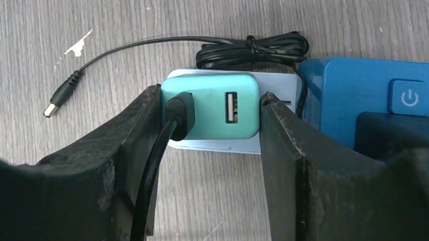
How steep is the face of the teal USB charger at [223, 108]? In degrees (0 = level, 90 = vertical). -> 2 deg
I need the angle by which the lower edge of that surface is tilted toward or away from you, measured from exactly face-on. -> Away by 5 deg
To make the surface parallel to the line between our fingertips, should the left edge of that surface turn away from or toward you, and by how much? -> Turn it toward me by 3 deg
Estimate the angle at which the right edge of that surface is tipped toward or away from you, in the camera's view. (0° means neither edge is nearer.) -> Toward by 2 deg
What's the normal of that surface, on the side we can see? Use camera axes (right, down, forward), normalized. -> (-0.06, 0.12, -0.99)
